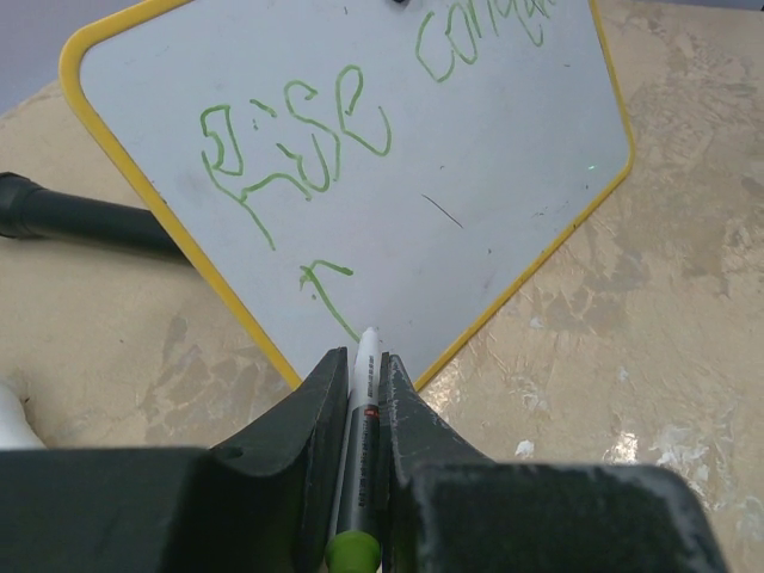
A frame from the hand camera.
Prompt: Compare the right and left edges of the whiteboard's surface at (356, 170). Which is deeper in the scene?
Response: right

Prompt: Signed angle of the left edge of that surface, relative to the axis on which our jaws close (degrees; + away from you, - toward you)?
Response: -32

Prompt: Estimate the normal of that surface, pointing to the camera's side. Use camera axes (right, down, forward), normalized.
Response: x=0.52, y=0.09, z=-0.85

